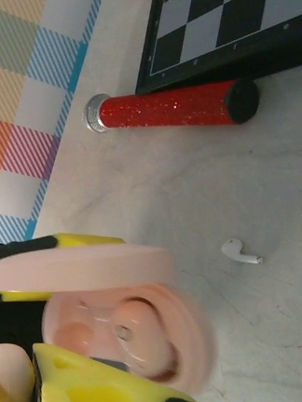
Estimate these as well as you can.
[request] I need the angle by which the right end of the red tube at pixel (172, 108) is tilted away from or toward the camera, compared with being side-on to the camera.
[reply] 46° toward
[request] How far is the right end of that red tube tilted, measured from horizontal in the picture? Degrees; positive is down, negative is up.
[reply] -5
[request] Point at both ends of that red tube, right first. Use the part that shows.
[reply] (258, 100) and (99, 115)
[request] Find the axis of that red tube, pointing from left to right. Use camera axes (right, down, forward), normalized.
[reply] [0.68, 0.16, -0.71]
